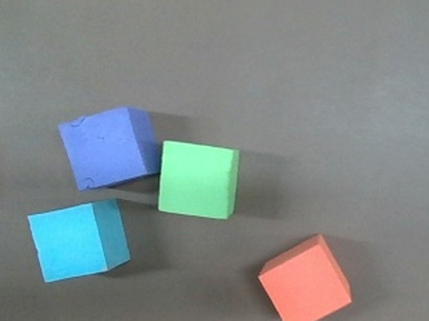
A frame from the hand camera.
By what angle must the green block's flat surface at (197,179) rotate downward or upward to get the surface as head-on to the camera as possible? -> Turn it up by 3°
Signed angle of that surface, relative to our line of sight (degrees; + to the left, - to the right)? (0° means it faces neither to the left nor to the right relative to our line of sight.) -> 12
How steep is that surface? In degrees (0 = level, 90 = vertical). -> 1°
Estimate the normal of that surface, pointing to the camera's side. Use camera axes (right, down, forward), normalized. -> [-0.17, 0.02, -0.98]
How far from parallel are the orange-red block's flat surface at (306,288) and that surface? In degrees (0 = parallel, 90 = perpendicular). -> 2°
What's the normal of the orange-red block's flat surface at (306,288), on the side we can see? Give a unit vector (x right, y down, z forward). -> [-0.21, 0.02, -0.98]
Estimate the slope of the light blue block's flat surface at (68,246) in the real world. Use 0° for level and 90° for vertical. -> 0°
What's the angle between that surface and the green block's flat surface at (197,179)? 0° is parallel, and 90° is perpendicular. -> 1°
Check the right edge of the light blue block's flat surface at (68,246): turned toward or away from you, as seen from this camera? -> Toward
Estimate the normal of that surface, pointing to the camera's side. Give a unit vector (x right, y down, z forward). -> [-0.19, 0.01, -0.98]
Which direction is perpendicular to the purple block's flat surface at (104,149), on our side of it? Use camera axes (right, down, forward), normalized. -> [-0.20, 0.02, -0.98]
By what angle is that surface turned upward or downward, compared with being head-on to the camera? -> Down by 1°
